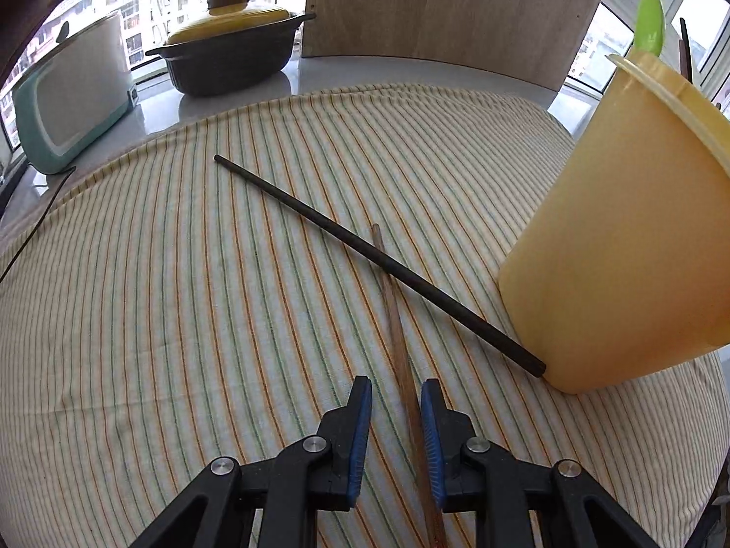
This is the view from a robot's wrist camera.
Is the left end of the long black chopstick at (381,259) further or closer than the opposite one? further
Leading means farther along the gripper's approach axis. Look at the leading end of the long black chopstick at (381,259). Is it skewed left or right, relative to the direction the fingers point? left
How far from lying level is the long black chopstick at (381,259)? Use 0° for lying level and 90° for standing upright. 2°
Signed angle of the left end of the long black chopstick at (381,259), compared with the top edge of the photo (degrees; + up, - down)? 33
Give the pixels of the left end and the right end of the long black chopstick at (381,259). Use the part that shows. (214,156) and (543,373)
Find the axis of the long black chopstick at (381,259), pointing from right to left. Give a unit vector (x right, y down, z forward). (-0.79, -0.54, 0.29)
